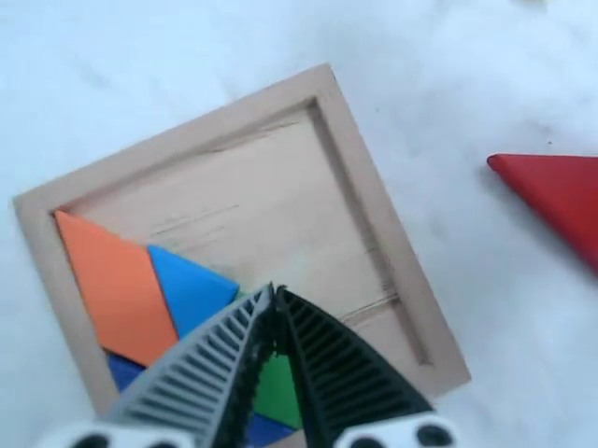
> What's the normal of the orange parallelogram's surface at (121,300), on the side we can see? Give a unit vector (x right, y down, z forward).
(0.00, -0.09, -1.00)
